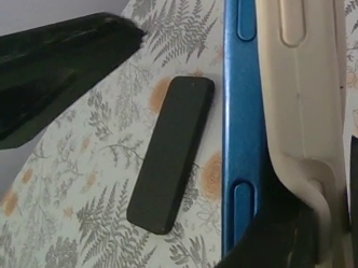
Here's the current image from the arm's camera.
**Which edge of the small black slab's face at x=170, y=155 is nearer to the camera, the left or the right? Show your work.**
Normal (right, down, forward): (-0.78, -0.25, -0.57)
Result: the right edge

